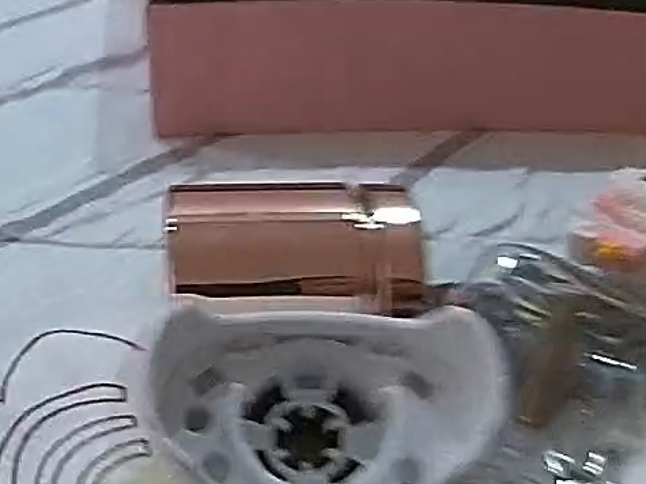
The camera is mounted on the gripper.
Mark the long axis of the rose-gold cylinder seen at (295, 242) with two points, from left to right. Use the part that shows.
(163, 236) and (427, 250)

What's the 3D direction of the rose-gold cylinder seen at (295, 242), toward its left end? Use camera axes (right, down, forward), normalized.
[-1.00, -0.05, -0.08]

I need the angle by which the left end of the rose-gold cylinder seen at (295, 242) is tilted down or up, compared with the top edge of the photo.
3° up

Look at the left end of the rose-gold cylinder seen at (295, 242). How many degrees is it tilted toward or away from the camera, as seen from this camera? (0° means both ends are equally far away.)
3° toward

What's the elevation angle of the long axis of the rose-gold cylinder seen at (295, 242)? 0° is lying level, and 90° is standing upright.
2°

